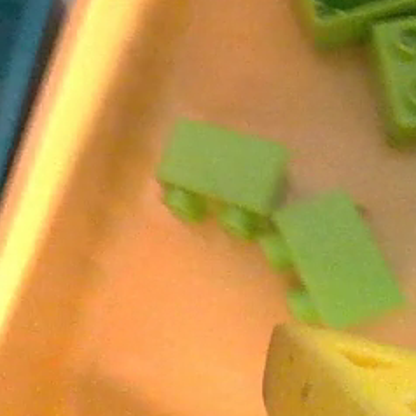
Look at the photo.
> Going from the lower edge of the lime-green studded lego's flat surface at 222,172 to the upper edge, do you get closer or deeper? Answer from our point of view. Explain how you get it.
Normal (right, down, forward): [-0.12, -0.19, -0.97]
Result: deeper
